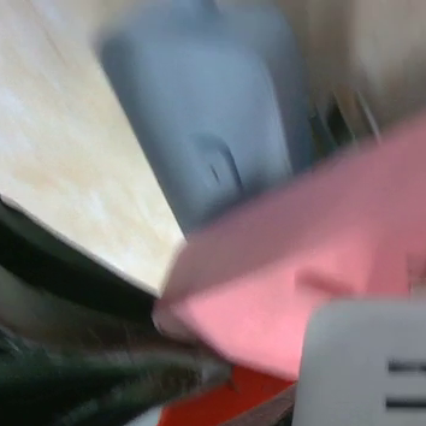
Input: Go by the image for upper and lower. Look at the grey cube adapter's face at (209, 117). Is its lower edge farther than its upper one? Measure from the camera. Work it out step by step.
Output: Normal (right, down, forward): x=-0.35, y=0.63, z=-0.69
Result: yep
